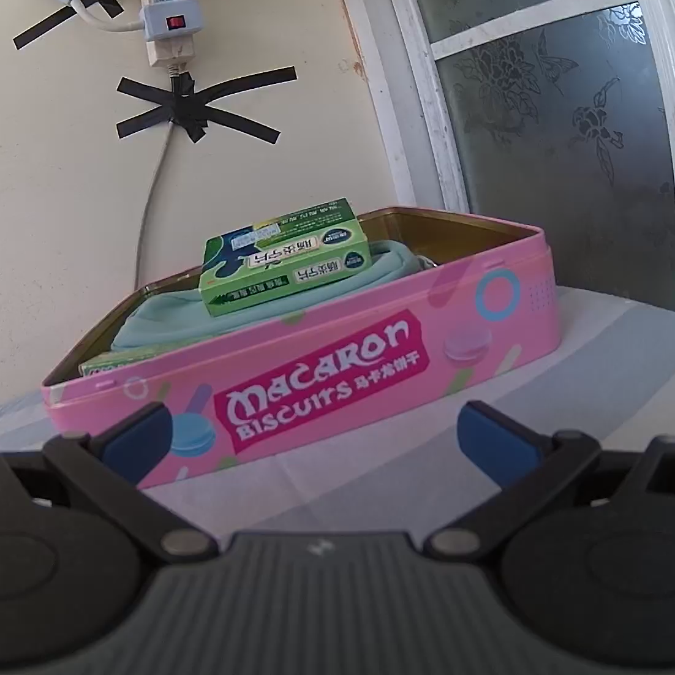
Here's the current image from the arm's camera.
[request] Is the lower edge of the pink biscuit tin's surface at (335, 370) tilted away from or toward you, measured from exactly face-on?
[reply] away
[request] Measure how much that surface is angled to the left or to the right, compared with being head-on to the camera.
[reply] 12 degrees right
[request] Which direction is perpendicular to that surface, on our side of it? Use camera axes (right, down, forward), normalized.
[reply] (0.19, 0.30, -0.93)
